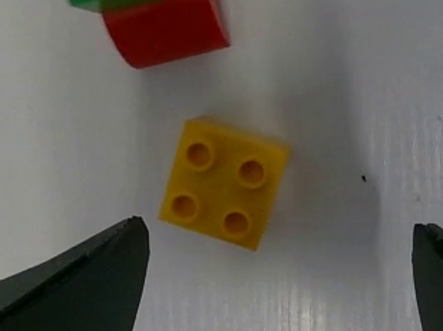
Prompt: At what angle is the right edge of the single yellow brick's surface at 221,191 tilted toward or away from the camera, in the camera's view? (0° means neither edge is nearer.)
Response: toward by 10 degrees

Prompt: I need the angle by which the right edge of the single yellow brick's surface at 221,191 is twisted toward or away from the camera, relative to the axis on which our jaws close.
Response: toward by 1 degree

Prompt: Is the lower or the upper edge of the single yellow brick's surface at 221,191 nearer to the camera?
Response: upper

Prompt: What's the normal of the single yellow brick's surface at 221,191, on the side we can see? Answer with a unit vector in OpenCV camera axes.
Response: x=-0.17, y=0.13, z=-0.98

